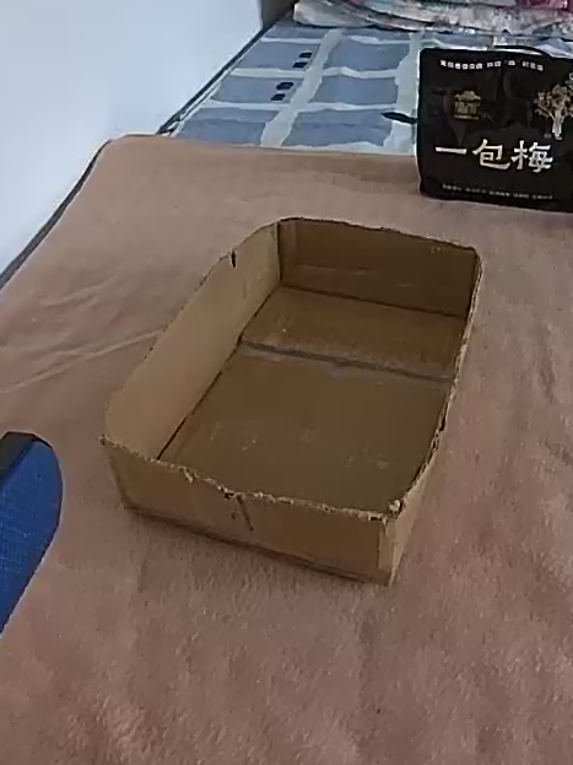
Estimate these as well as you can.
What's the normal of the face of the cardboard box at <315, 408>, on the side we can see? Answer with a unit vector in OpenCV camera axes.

x=-0.05, y=-0.75, z=-0.66

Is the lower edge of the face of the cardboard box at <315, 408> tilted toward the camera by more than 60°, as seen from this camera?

no

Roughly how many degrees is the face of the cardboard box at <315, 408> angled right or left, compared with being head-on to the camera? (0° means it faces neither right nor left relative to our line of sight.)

2° left

